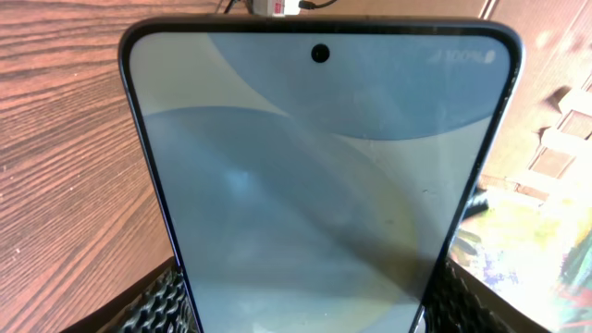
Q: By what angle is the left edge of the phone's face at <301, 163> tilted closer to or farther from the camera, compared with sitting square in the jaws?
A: 1° closer to the camera
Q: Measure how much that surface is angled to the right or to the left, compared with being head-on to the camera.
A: 2° to the right
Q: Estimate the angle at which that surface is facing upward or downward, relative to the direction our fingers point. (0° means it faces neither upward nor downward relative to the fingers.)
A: 6° downward
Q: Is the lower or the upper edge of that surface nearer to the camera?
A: The upper edge
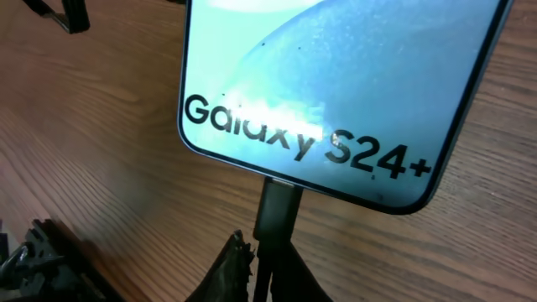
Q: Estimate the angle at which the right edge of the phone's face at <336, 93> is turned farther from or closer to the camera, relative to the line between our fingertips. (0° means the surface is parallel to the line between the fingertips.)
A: 17° closer to the camera
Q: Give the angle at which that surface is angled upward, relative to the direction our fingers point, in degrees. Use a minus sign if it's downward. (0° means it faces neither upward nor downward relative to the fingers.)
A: 11
